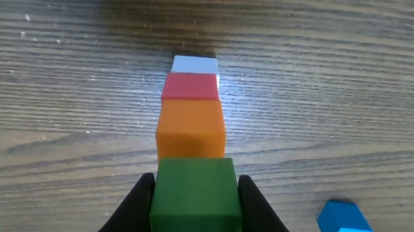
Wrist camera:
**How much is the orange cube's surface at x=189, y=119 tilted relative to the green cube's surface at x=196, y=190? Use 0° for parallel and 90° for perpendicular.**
7°

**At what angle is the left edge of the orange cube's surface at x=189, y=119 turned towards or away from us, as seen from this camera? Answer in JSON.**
{"direction": "towards", "degrees": 2}

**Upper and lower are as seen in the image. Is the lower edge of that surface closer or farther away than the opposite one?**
closer

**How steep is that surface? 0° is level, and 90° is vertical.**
76°

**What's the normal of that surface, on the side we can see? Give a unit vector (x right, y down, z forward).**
[0.07, -0.72, -0.69]

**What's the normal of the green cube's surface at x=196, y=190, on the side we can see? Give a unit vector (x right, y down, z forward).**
[0.03, -0.79, -0.62]

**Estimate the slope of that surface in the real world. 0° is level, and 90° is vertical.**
82°

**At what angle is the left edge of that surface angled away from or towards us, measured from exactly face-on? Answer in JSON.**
{"direction": "none", "degrees": 0}

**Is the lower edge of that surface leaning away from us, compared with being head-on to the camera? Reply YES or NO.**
NO

